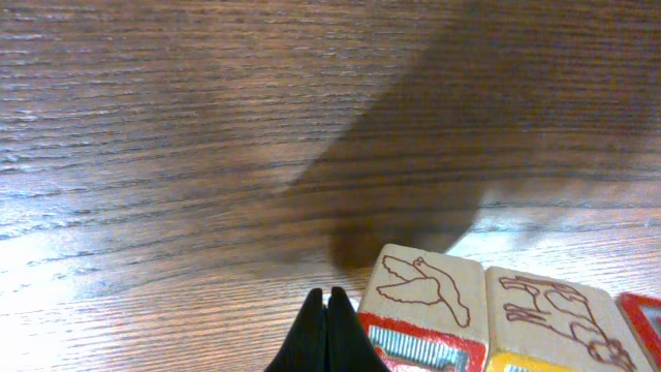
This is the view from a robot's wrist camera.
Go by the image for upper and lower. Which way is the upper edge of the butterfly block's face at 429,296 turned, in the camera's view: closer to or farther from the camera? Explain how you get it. Normal (right, down, forward): [0.05, -0.86, -0.50]
Result: farther from the camera
